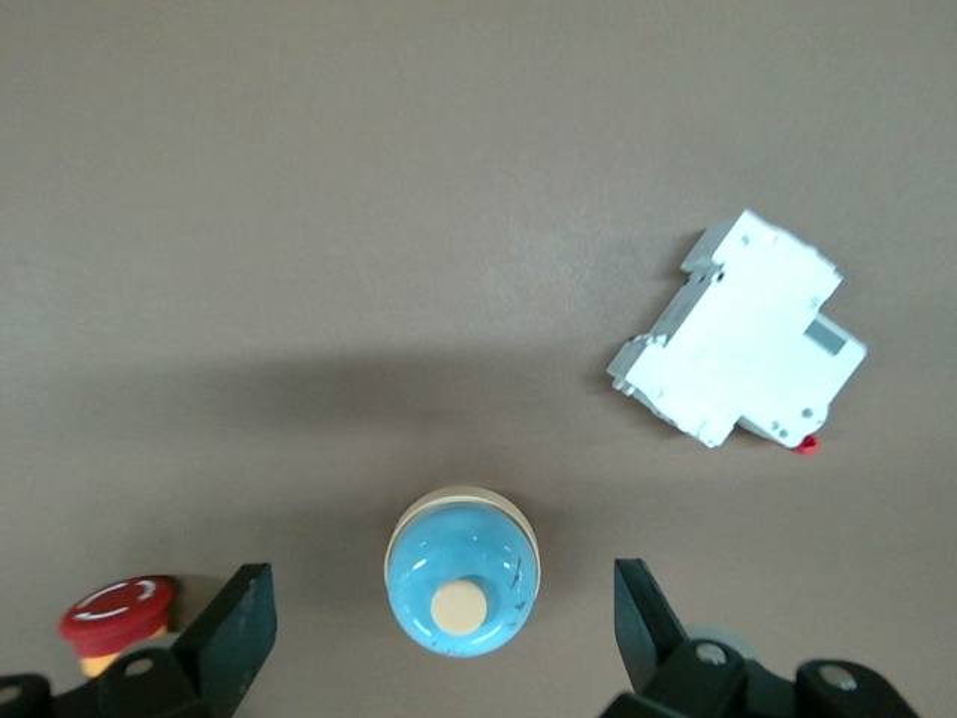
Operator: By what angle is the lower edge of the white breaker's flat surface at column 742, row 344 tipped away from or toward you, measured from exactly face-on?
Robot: 2° away from me.
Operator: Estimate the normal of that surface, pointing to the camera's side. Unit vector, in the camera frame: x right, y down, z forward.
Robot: [-0.02, 0.06, -1.00]
